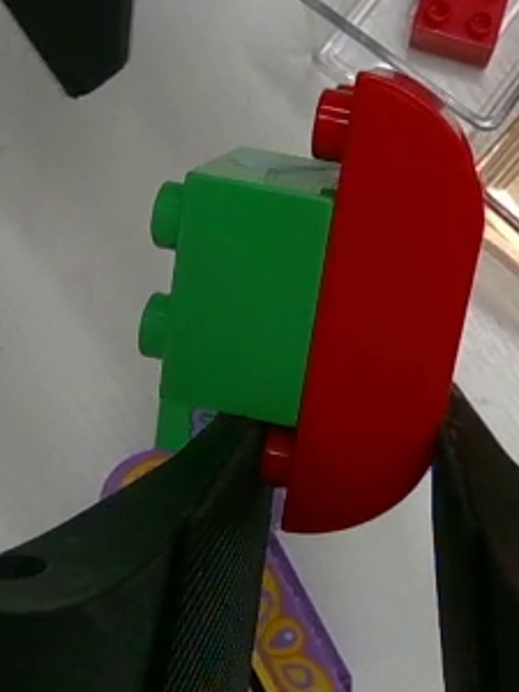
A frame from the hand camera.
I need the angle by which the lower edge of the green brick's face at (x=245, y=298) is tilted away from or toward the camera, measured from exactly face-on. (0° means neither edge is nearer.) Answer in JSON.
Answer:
{"direction": "away", "degrees": 14}
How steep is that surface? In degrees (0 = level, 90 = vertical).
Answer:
21 degrees.
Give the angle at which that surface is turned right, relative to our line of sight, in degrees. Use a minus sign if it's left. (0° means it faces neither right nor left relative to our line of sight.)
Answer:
-14
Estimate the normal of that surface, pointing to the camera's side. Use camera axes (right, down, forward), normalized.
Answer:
x=-0.22, y=0.29, z=-0.93
